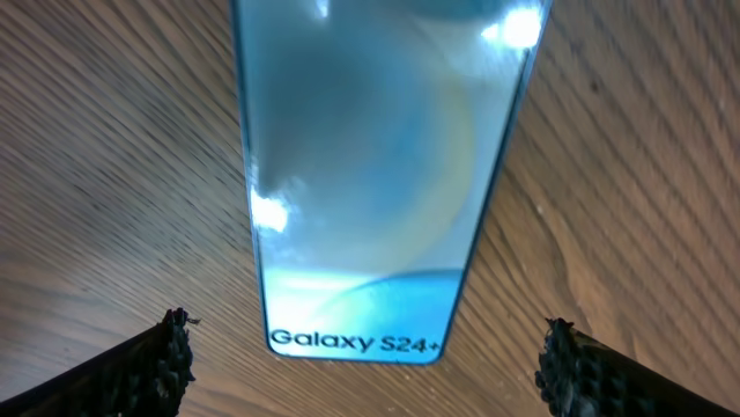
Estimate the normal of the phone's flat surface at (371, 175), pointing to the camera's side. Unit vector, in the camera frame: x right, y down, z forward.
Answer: [0.01, 0.53, -0.85]
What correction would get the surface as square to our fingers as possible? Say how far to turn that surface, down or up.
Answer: Turn it 6 degrees up.
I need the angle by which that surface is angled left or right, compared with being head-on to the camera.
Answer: 1 degree right.
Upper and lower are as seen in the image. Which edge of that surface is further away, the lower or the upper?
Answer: Lower.
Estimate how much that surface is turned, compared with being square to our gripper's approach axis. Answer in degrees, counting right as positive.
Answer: 1
